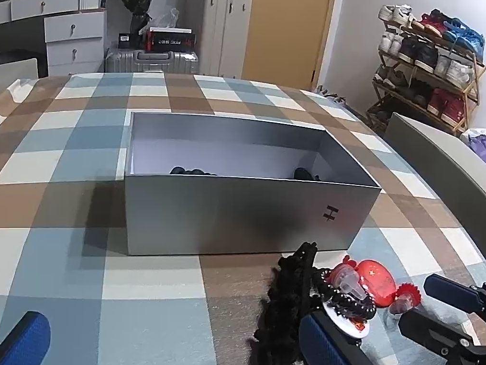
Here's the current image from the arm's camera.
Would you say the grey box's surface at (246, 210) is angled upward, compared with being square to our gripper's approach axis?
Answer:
No
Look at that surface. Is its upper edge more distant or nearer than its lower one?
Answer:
Nearer
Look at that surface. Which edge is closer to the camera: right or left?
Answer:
Left
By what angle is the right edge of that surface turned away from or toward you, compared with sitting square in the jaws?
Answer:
Away by 5°
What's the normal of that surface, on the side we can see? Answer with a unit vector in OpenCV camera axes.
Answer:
(0.26, 0.56, -0.79)
